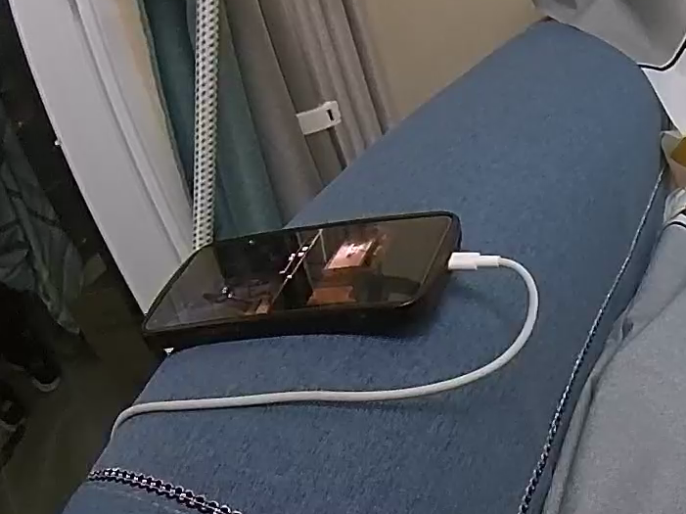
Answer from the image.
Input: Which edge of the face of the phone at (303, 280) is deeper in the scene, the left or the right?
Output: the left edge
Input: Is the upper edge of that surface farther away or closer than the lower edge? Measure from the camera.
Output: farther away
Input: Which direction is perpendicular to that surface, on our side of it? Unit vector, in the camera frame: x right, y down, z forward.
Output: [-0.29, -0.82, -0.49]
